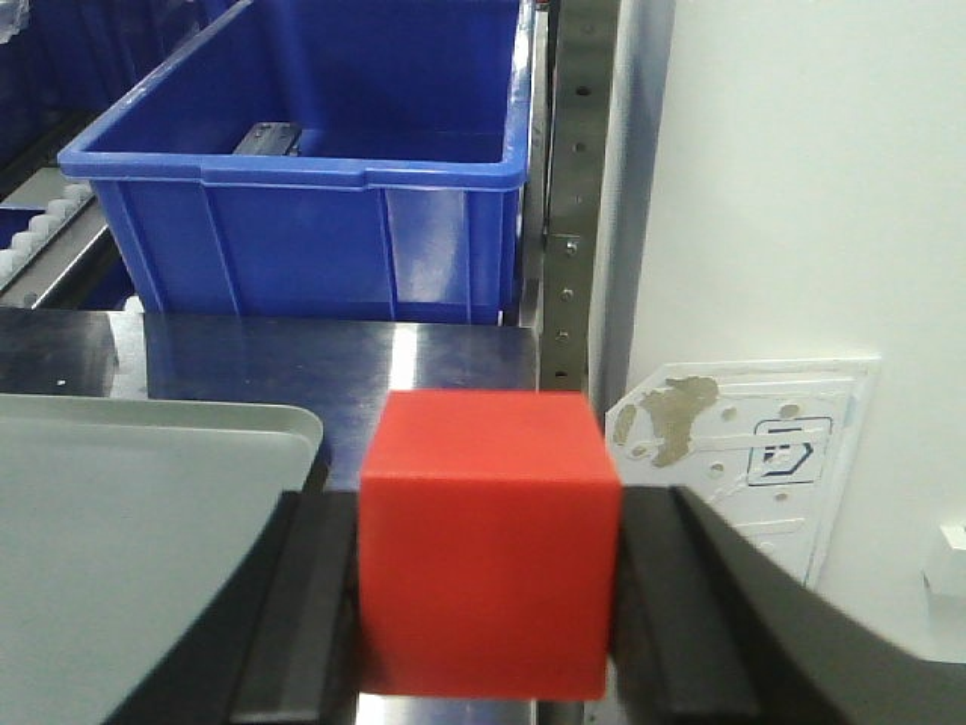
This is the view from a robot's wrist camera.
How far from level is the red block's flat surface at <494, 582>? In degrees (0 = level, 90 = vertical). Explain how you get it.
Normal (right, down, forward): (0.08, 0.28, -0.96)
Up: (0.01, -0.84, -0.54)
Result: 74 degrees.
